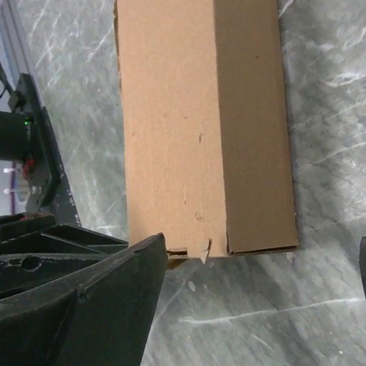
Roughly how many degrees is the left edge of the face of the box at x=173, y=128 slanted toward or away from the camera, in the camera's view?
away from the camera by 56 deg
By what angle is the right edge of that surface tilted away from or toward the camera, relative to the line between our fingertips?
toward the camera by 39 deg
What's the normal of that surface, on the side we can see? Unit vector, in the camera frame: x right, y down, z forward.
x=-0.81, y=-0.06, z=-0.58
